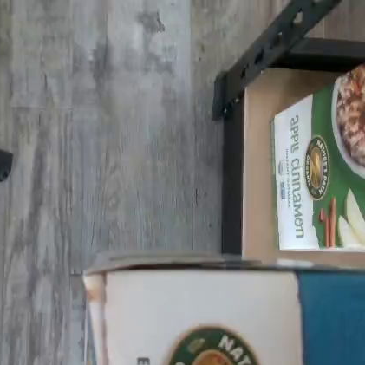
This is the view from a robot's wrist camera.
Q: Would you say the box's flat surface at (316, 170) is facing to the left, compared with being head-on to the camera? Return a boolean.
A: True
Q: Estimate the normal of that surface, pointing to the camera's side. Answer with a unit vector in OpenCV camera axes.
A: (-0.97, 0.01, -0.26)
